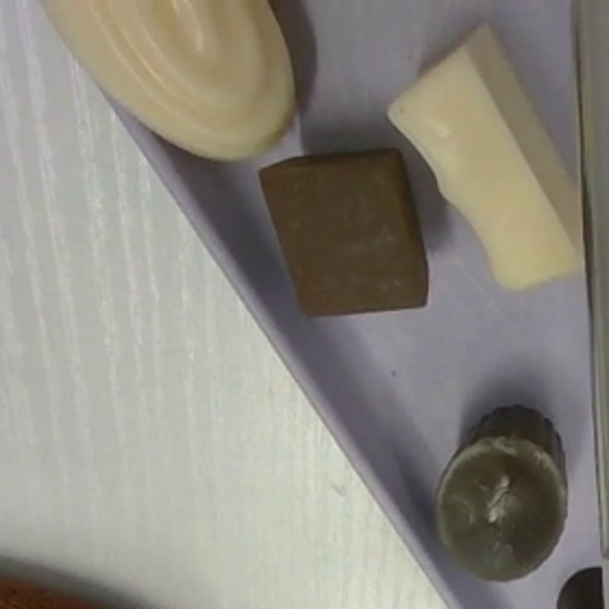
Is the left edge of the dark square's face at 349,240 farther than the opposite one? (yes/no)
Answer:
yes
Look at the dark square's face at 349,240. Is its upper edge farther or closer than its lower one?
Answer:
closer
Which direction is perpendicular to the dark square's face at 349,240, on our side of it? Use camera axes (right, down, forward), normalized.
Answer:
(-0.23, 0.28, -0.93)
